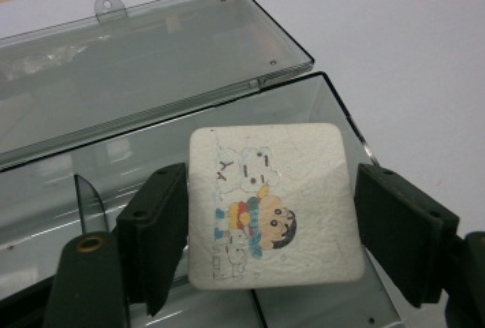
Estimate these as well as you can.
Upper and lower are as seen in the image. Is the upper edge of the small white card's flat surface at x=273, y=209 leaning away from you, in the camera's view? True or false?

True.

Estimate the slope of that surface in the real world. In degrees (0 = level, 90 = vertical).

8°.

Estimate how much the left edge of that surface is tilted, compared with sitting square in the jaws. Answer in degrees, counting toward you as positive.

0

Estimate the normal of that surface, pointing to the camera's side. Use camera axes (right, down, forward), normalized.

(-0.01, -0.29, -0.96)

